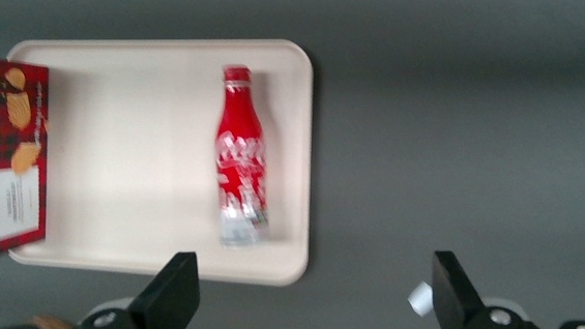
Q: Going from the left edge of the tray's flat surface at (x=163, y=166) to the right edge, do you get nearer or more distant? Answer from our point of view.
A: Nearer
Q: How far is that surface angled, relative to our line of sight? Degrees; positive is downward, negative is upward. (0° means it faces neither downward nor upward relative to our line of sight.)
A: 4
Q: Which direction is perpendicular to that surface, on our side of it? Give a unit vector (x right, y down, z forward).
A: x=-0.21, y=0.07, z=-0.97
